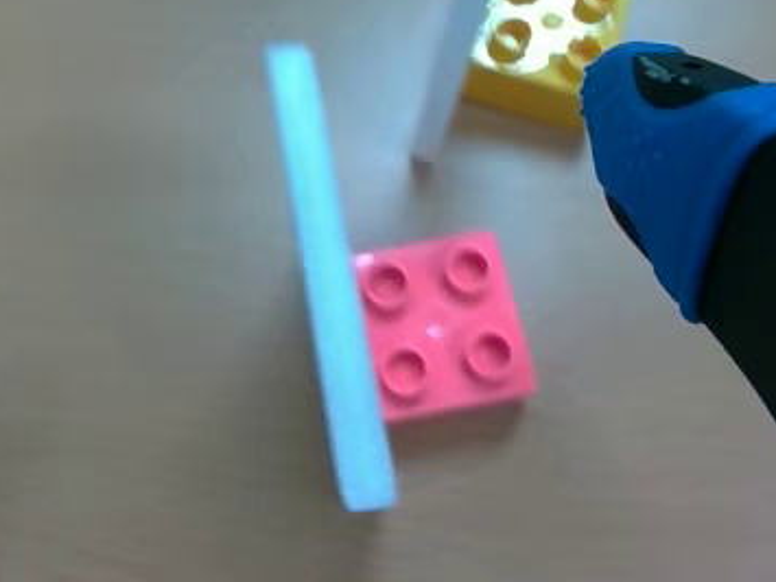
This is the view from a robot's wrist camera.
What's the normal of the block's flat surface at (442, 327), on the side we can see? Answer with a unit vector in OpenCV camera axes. [0.03, -0.11, -0.99]
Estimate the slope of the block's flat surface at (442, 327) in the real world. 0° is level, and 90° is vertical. 5 degrees.
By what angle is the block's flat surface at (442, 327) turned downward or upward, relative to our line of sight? Upward by 4 degrees.
